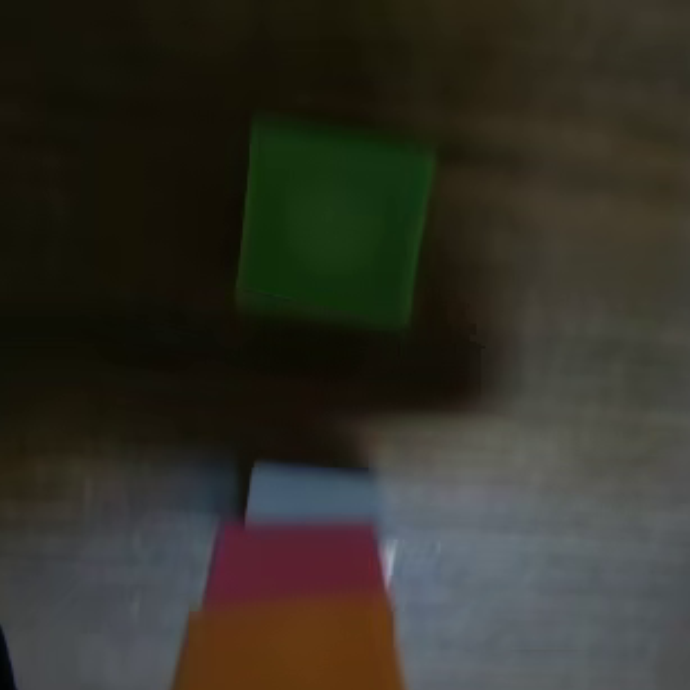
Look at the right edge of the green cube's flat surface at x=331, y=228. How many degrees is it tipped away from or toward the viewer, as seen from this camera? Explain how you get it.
Normal (right, down, forward): (0.06, 0.26, -0.96)
Result: away by 3 deg
